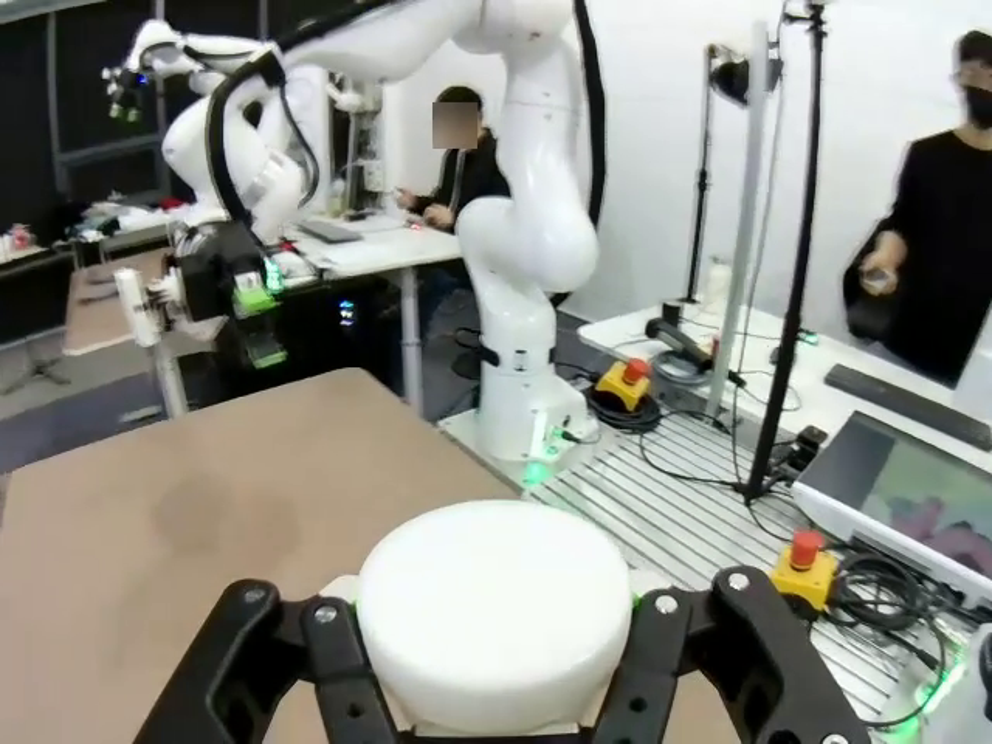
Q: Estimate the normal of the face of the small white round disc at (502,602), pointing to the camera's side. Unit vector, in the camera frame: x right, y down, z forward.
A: x=-0.06, y=-0.92, z=-0.38
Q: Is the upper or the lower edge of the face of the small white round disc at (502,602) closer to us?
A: The lower edge
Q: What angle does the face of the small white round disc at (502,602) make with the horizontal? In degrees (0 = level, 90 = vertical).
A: 5 deg
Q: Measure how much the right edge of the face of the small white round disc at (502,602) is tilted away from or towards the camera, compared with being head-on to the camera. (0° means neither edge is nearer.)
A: 4 deg towards the camera
